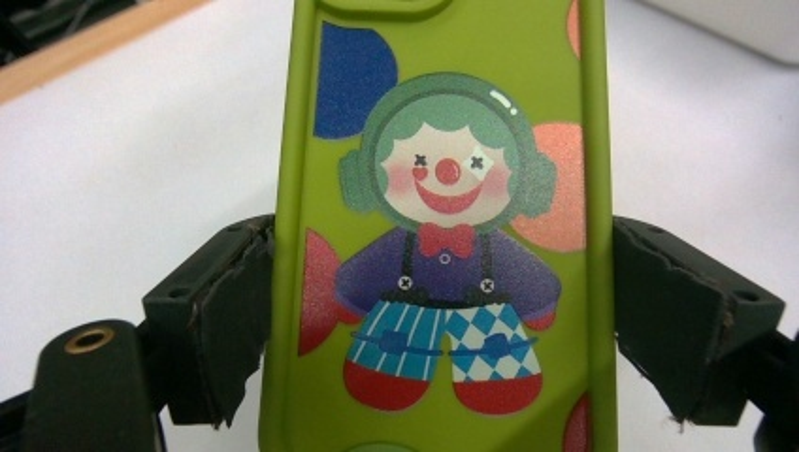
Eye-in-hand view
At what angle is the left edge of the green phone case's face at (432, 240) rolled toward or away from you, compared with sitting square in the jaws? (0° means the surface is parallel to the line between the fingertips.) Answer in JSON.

{"direction": "away", "degrees": 1}

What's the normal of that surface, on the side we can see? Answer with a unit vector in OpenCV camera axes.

(-0.02, -0.14, -0.99)

